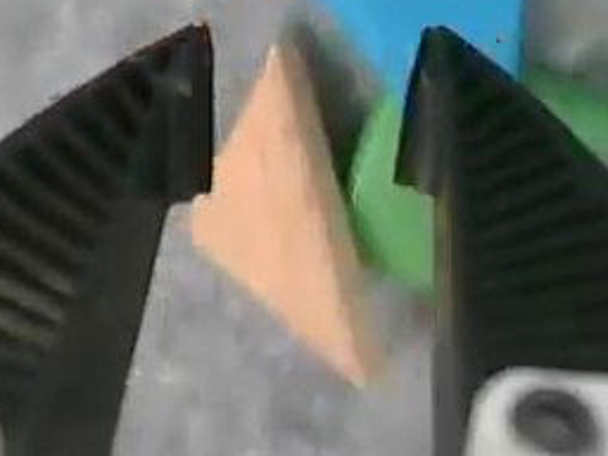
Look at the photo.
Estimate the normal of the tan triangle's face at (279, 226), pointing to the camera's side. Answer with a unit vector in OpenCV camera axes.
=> [-0.44, 0.33, -0.83]
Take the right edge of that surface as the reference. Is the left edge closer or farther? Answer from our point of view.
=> farther
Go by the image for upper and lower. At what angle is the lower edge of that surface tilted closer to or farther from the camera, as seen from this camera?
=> farther from the camera by 22 deg
